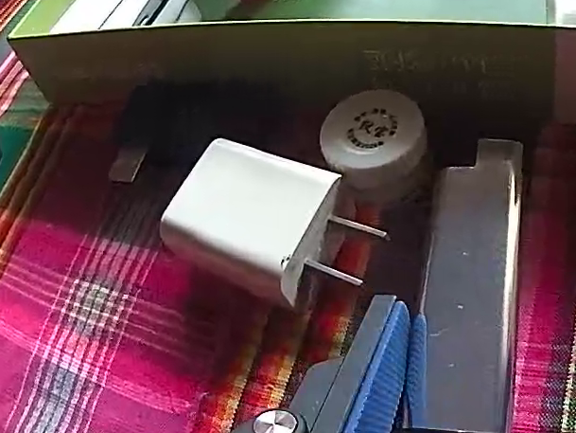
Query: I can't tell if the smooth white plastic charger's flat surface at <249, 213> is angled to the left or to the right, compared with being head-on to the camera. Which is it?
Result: Left.
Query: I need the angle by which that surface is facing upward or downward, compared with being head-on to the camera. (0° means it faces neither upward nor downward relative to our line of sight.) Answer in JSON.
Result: {"direction": "up", "degrees": 34}
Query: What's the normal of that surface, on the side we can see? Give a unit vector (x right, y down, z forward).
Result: [-0.31, -0.52, -0.79]
